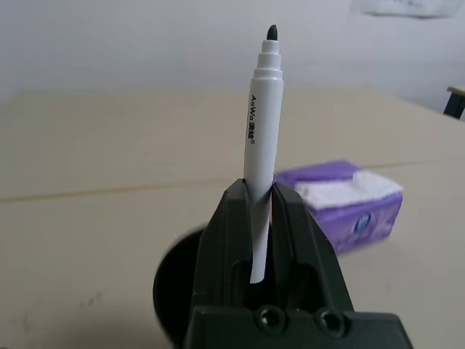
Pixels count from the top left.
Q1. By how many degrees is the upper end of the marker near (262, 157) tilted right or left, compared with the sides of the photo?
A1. Right by 3°.

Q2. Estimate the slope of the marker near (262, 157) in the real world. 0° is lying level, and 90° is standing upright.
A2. 75°.

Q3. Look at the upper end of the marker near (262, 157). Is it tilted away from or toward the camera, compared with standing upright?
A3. Away from the camera.

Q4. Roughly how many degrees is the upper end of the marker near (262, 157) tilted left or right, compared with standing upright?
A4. Left by 3°.

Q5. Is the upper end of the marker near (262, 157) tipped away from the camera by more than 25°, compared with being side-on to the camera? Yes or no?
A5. No.

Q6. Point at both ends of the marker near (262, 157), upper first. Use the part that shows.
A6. (269, 25) and (255, 283)

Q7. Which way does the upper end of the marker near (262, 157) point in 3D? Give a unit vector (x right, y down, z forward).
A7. [0.02, -0.96, -0.28]

